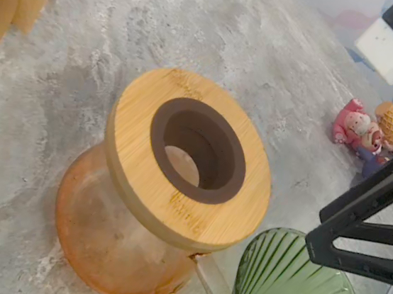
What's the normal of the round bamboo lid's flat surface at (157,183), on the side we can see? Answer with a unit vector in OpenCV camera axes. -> x=0.53, y=-0.47, z=-0.71
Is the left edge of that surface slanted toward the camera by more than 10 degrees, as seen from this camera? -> Yes
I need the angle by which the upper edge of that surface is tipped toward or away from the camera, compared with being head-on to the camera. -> Away by 28 degrees
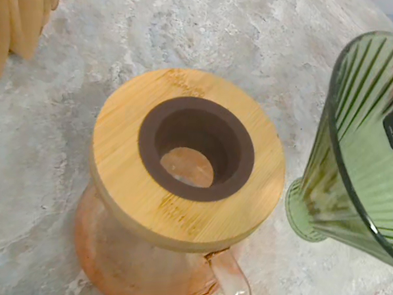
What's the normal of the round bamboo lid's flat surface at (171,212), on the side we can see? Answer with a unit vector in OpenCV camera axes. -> x=0.27, y=-0.53, z=-0.81
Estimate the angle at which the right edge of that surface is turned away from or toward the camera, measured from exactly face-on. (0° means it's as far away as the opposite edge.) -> Away by 14 degrees
